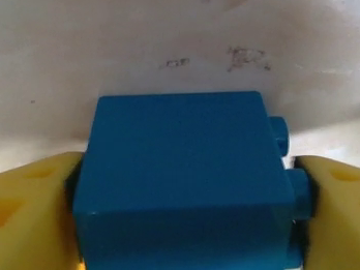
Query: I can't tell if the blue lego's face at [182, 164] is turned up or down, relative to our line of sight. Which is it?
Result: up
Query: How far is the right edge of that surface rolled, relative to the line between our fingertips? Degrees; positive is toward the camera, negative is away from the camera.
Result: 1
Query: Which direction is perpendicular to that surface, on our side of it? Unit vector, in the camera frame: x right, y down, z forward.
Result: [-0.03, -0.70, -0.72]
